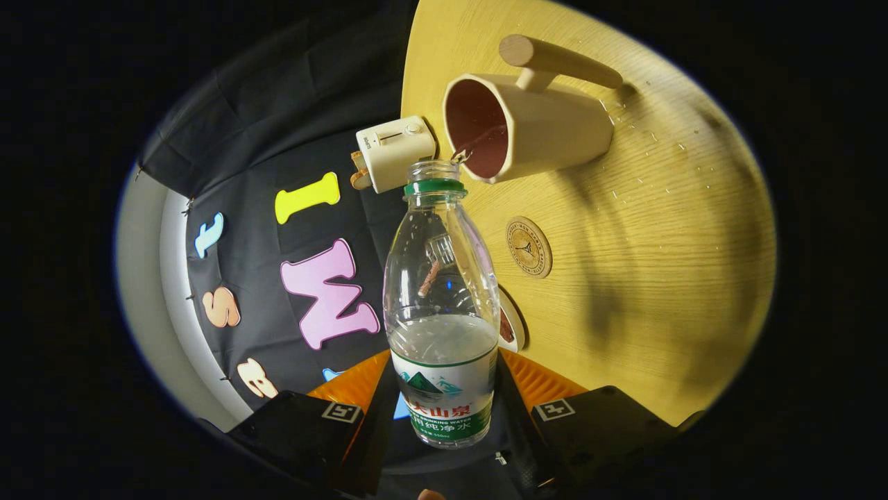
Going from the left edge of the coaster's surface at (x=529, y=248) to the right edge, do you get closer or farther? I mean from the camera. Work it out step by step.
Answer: Normal (right, down, forward): [-0.92, 0.36, -0.14]
Result: Closer
